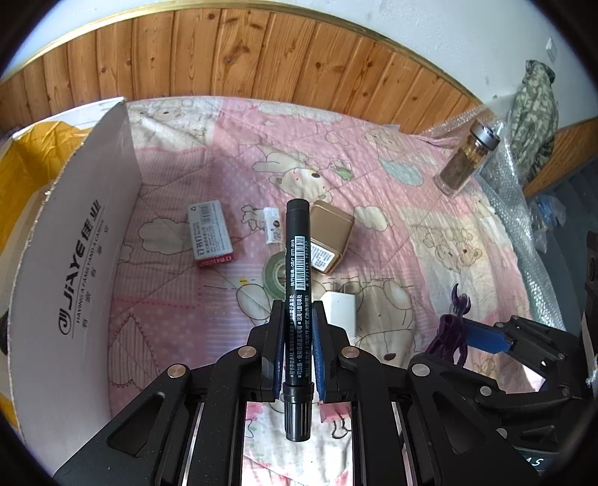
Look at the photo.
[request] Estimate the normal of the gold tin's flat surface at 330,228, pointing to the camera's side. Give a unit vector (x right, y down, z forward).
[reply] [0.22, -0.49, -0.84]
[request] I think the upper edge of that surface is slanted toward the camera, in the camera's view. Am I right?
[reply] no
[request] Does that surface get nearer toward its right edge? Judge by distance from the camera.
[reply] no
